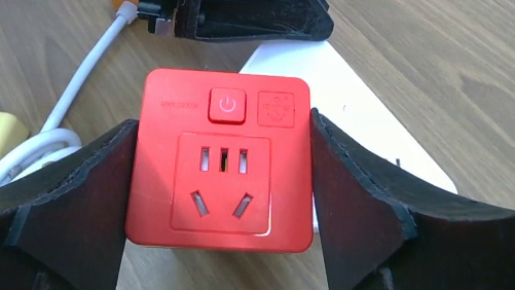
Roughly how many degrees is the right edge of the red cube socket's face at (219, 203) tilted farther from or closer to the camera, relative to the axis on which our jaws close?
farther from the camera by 7 degrees

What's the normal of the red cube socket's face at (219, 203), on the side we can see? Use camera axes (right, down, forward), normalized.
x=0.16, y=-0.11, z=-0.98

